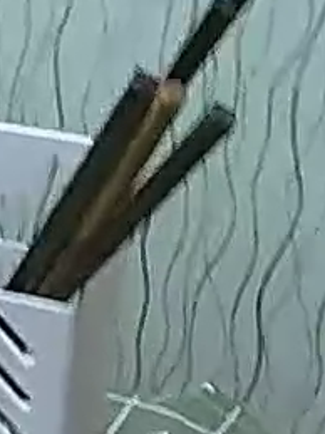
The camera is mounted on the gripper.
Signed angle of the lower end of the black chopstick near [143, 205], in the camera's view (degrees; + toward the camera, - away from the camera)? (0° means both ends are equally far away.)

-45

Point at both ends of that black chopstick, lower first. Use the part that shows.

[56, 300] and [230, 109]

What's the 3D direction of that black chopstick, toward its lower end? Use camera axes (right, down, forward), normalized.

(-0.50, 0.52, 0.69)

